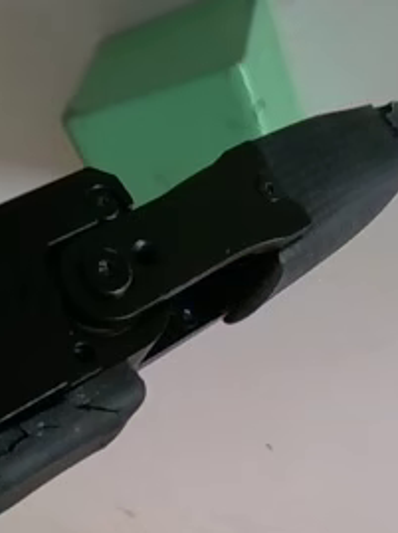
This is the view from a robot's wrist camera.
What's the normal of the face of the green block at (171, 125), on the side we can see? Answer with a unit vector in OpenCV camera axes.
(-0.11, 0.54, -0.84)
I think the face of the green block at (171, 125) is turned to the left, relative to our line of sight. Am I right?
yes
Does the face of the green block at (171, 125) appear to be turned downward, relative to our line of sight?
yes
